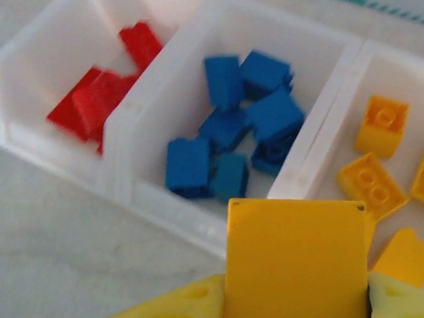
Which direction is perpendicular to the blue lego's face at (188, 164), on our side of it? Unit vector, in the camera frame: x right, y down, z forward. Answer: [-0.19, -0.43, -0.88]
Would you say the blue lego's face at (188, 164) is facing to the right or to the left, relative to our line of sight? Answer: To the left.
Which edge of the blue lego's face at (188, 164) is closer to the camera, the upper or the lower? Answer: The lower edge.
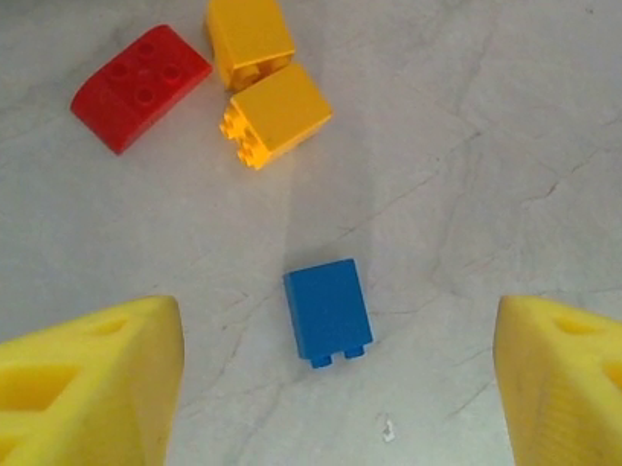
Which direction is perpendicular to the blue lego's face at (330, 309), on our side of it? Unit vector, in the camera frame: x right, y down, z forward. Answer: [0.24, -0.13, -0.96]
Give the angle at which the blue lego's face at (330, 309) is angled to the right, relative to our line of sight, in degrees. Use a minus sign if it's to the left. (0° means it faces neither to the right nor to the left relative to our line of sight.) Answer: 15
